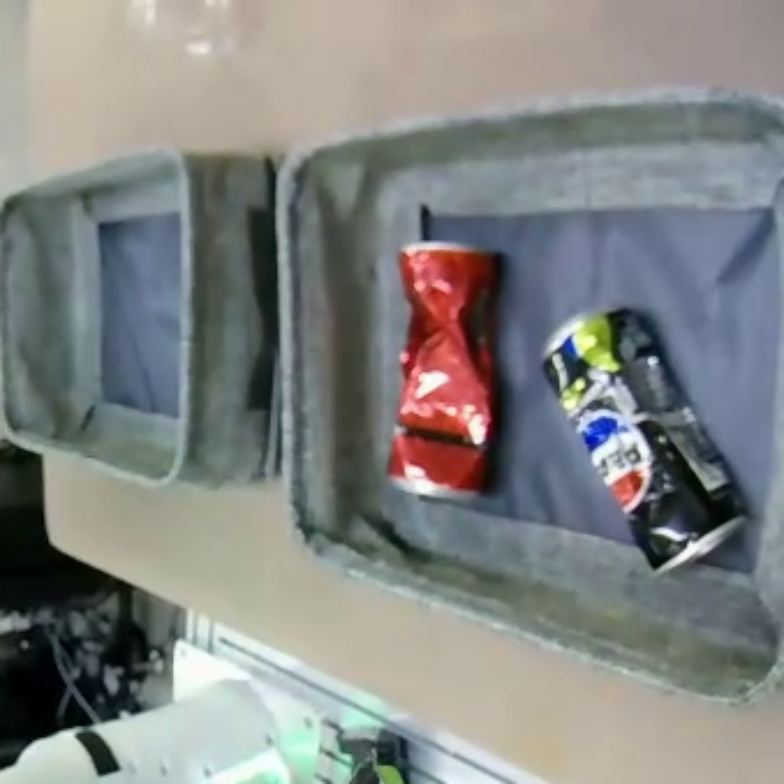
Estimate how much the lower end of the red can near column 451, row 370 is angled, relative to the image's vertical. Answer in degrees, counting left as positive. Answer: 3
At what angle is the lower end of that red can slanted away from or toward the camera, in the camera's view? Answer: 3° away from the camera
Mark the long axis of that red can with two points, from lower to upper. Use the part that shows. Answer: column 442, row 496 and column 454, row 244
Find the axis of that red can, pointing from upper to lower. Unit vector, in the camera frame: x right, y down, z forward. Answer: (-0.07, 0.99, 0.09)
